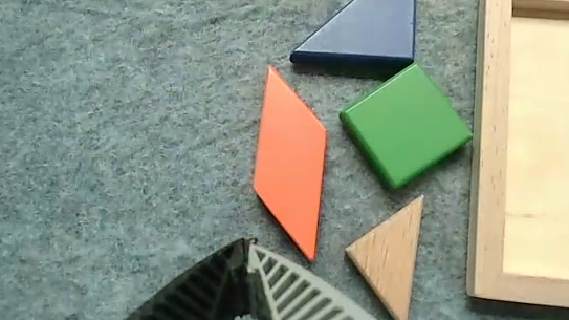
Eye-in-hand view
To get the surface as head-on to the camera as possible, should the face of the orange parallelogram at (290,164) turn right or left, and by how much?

Turn it 3° right

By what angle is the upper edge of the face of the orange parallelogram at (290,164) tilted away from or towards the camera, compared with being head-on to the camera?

11° away

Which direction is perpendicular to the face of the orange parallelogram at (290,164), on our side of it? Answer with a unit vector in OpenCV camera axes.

(-0.06, -0.20, -0.98)

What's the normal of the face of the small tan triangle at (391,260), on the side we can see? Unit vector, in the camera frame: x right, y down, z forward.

(-0.04, -0.21, -0.98)

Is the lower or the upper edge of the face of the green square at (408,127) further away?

Upper

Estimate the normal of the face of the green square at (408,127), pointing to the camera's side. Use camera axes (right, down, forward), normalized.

(-0.05, -0.20, -0.98)

